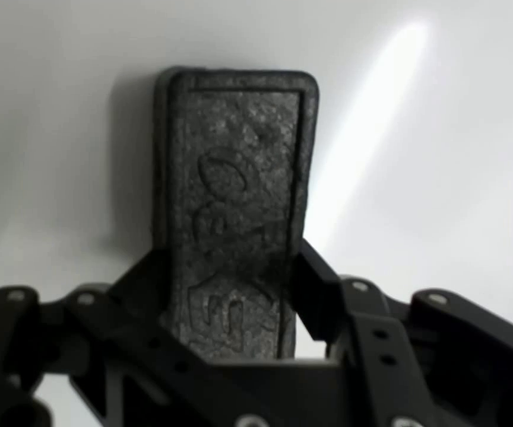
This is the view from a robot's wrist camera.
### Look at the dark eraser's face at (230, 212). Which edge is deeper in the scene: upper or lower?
lower

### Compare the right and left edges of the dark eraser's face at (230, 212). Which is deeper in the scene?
right

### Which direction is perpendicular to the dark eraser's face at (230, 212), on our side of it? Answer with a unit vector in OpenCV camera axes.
x=0.27, y=0.28, z=-0.92

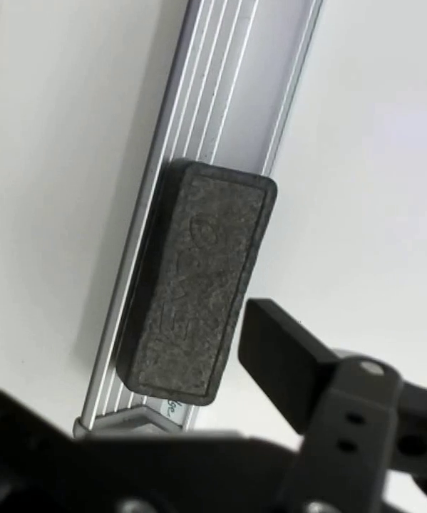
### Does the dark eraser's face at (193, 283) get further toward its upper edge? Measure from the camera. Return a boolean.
false

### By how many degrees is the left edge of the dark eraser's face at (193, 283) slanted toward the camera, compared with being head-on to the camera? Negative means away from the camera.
21

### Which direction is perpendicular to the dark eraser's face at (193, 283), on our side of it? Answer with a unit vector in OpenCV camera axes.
x=0.39, y=0.16, z=-0.91

